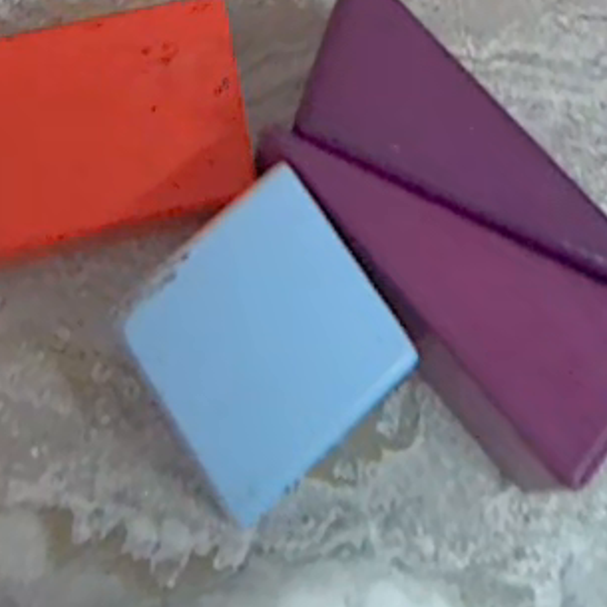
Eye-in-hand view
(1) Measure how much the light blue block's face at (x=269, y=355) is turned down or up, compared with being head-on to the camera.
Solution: 4 degrees up.
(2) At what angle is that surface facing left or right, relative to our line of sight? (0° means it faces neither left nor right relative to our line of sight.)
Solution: 4 degrees right.
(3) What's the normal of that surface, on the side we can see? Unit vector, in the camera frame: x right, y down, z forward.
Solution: [0.09, -0.10, -0.99]
